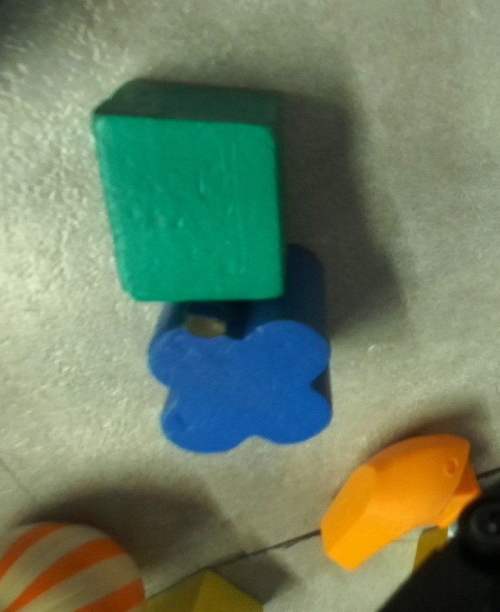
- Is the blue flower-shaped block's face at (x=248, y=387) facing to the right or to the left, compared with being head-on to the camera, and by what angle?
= 4° to the left.
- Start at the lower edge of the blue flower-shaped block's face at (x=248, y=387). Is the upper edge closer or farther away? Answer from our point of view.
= Closer.
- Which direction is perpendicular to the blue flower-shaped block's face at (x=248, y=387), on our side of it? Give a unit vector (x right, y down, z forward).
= x=-0.07, y=0.49, z=-0.87
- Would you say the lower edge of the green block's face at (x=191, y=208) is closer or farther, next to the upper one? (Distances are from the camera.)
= Farther.
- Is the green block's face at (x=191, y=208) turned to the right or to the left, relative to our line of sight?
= To the left.
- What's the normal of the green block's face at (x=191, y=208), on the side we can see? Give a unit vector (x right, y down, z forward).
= x=-0.09, y=0.49, z=-0.87
